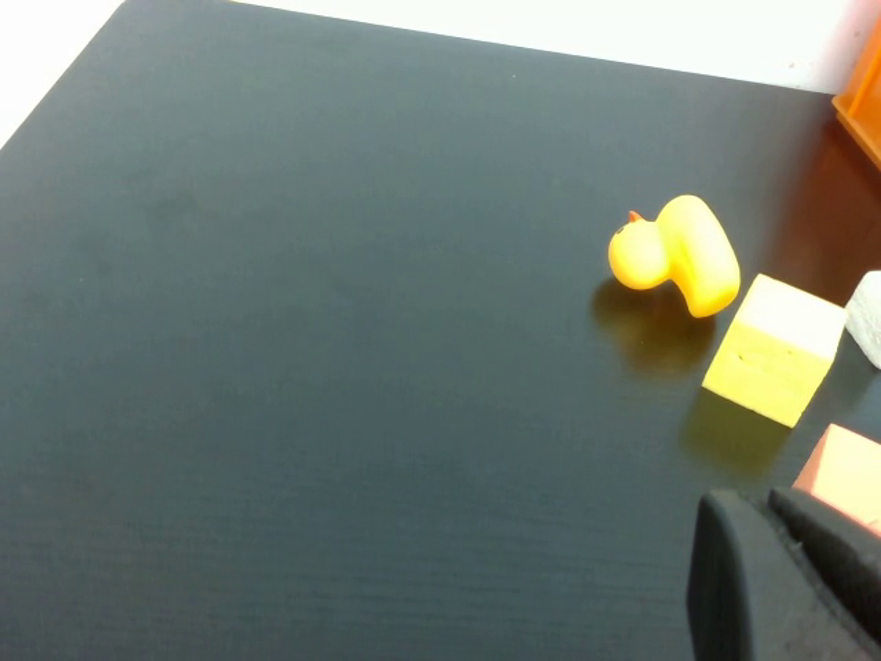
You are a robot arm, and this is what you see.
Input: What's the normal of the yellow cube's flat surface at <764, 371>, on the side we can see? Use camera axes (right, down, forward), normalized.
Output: [-0.49, 0.52, -0.70]
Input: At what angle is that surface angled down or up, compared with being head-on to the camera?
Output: 35° down
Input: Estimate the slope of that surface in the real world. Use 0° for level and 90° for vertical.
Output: 90°
